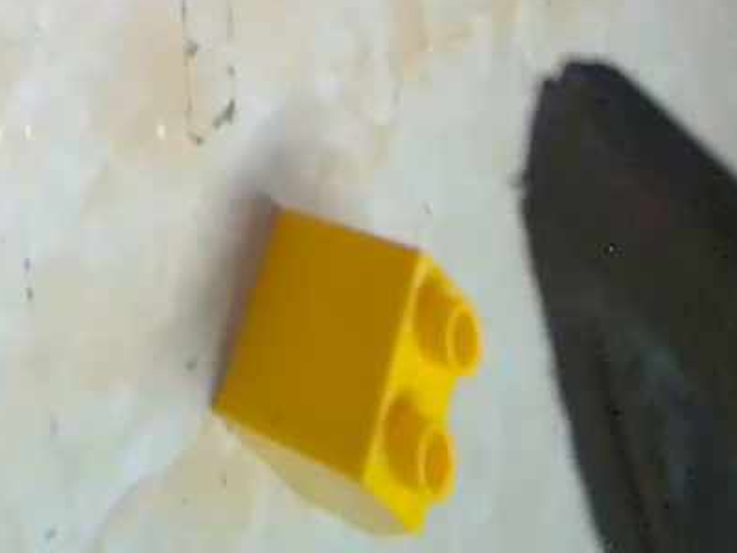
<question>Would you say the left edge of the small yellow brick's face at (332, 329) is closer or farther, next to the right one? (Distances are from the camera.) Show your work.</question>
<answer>Normal (right, down, forward): (-0.45, -0.39, -0.80)
Result: farther</answer>
